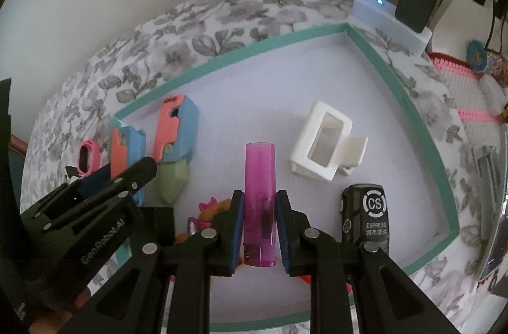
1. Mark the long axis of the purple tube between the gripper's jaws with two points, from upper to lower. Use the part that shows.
(262, 142) and (257, 266)
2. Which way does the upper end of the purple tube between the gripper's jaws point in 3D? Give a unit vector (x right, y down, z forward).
x=0.04, y=-0.98, z=0.21
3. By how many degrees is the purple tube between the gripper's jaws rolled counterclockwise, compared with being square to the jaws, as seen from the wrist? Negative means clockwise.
-3
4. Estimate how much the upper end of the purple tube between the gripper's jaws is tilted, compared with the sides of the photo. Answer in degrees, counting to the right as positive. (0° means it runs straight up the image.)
2
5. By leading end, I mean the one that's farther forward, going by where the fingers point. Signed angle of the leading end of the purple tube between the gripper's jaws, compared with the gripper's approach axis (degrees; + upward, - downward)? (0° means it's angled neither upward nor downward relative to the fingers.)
56
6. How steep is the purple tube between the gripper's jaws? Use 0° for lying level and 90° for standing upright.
1 degree.
